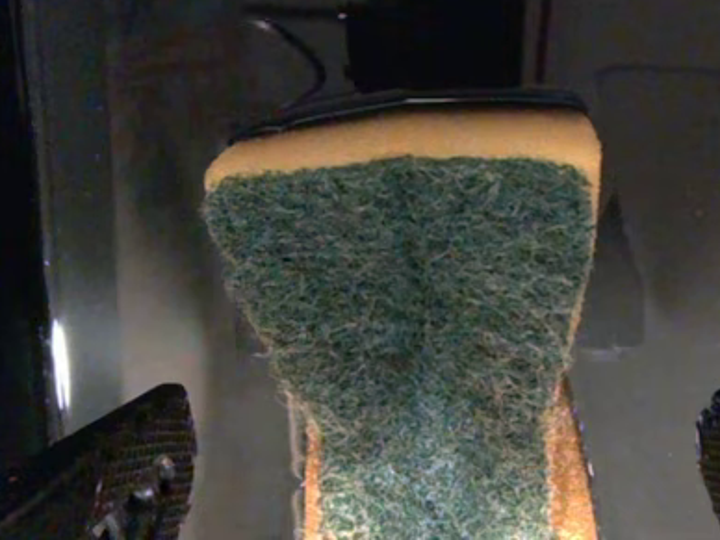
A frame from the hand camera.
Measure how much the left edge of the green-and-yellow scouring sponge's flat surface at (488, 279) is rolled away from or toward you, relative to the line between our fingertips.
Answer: away from me by 4 degrees
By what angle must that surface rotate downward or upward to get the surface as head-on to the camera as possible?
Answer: turn it upward by 26 degrees
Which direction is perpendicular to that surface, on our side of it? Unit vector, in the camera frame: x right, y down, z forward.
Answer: [-0.20, 0.42, -0.88]
